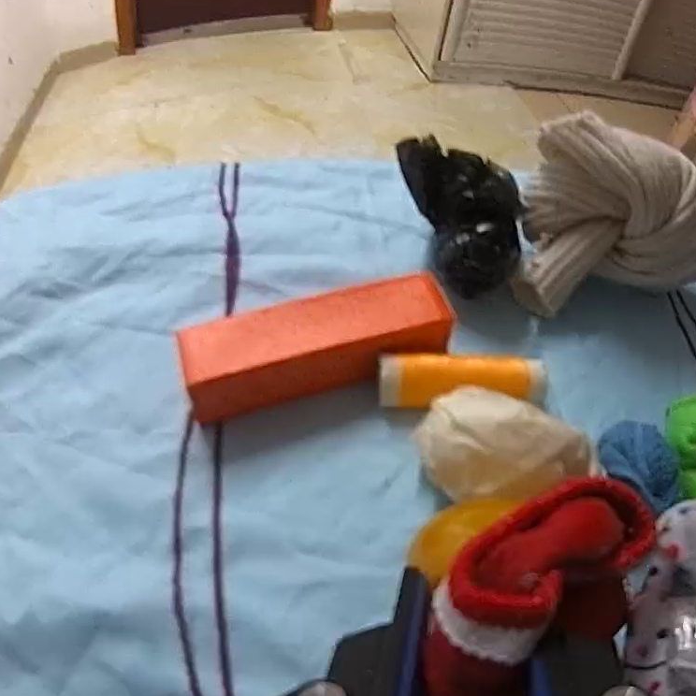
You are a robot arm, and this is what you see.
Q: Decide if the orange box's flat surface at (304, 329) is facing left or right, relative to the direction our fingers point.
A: right
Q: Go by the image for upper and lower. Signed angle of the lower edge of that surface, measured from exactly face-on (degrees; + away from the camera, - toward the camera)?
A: -40
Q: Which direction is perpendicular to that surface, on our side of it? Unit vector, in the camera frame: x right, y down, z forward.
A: [0.04, -0.61, -0.79]
